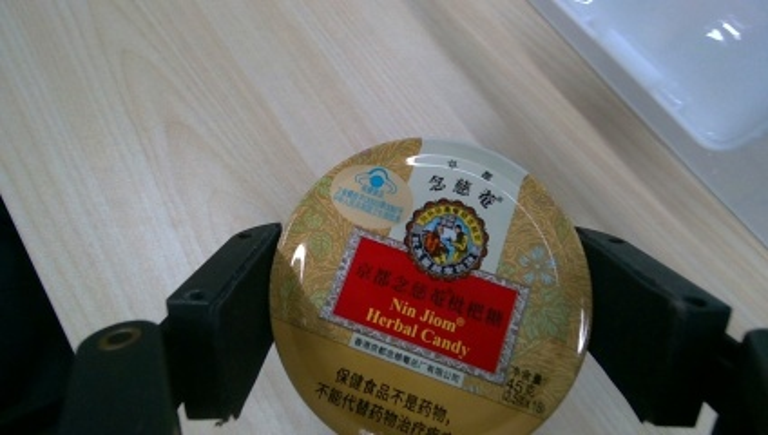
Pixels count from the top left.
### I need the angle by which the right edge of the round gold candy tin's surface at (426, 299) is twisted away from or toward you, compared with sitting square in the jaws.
toward by 1°

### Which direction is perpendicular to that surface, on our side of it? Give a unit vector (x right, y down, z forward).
(-0.01, -0.21, -0.98)

